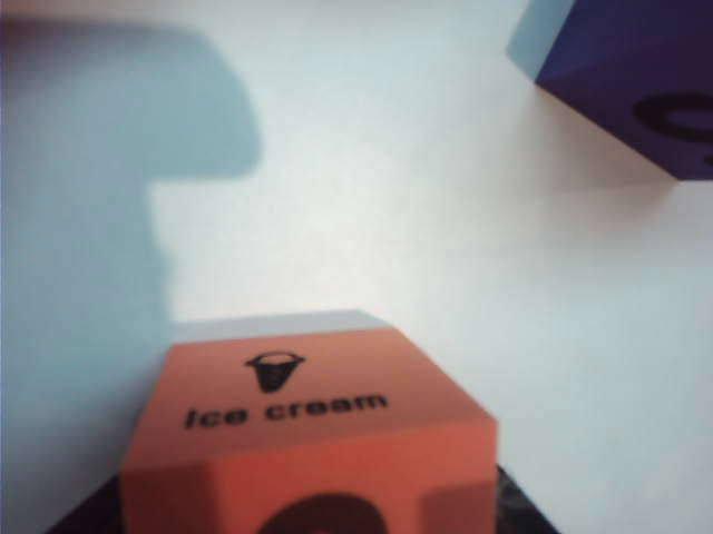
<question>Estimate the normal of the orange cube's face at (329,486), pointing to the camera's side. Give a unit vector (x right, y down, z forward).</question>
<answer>x=0.21, y=0.19, z=-0.96</answer>
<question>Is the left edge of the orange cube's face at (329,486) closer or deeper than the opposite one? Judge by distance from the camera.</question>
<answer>Closer.</answer>
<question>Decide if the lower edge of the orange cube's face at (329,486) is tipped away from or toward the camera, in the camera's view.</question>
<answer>Away.</answer>
